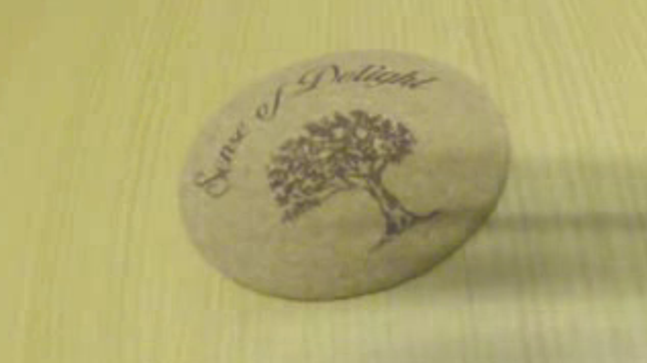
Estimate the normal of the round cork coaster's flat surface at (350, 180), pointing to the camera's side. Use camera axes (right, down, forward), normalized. x=-0.26, y=-0.54, z=-0.80
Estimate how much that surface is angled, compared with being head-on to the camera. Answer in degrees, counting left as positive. 15
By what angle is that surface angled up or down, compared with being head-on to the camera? Up by 34°.
